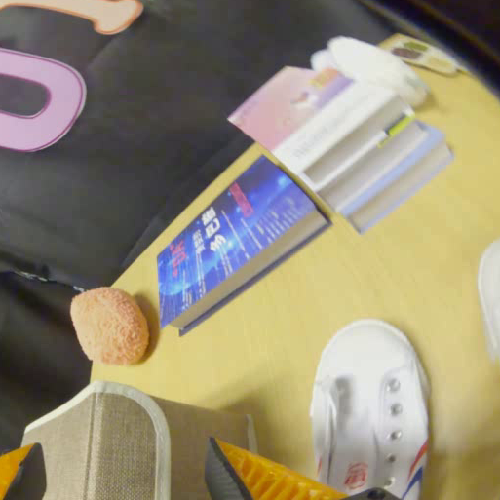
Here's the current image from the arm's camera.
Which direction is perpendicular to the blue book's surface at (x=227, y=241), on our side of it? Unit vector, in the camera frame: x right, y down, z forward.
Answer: x=-0.65, y=-0.49, z=-0.59
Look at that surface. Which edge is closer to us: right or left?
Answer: The right edge
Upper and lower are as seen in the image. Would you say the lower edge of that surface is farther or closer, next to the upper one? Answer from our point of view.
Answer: Closer
